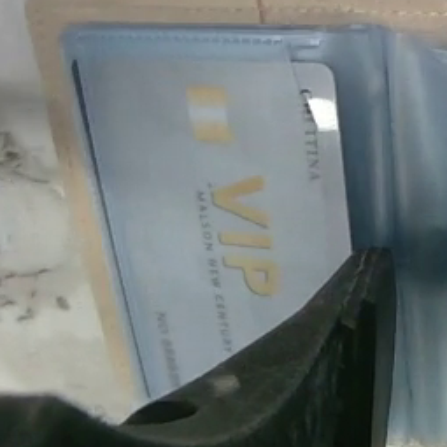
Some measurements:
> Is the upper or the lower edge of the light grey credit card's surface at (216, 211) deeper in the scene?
lower
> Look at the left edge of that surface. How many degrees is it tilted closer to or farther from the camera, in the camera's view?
farther by 37 deg
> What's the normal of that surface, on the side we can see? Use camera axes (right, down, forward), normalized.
[-0.55, 0.38, -0.74]
